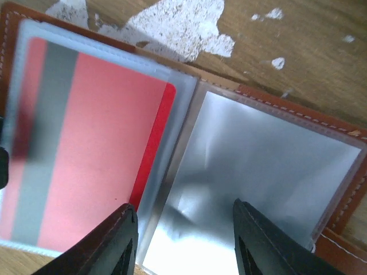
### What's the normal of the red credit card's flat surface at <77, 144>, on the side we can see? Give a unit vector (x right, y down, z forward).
[-0.03, 0.20, -0.98]

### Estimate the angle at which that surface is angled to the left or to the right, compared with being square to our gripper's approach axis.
2° left

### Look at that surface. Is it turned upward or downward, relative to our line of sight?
Down

